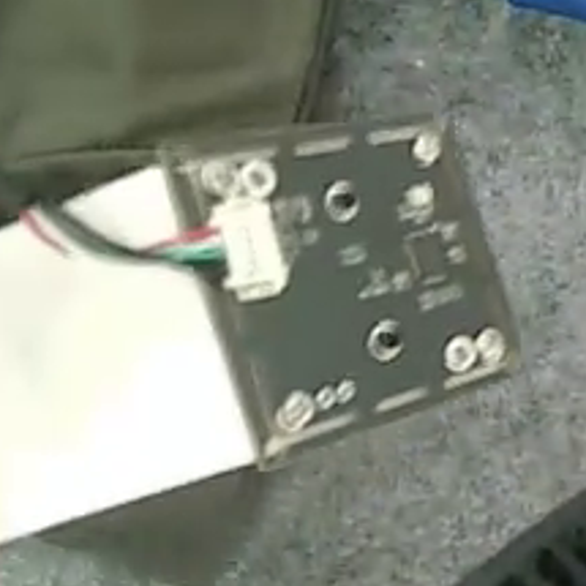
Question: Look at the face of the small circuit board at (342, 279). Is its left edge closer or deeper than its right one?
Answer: closer

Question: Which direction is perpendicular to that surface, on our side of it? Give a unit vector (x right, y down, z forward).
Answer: [0.42, -0.11, -0.90]

